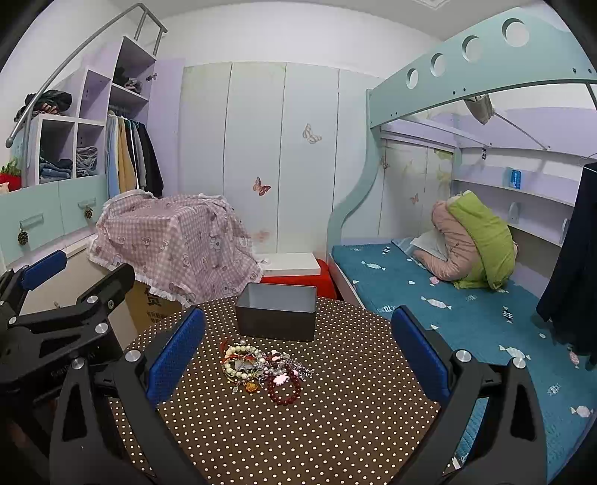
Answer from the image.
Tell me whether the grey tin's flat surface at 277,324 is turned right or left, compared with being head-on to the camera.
left
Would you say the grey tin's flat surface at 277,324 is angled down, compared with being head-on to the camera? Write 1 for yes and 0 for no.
1
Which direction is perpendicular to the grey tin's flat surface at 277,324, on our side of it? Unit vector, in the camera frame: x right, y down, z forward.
[-0.08, 0.29, -0.95]
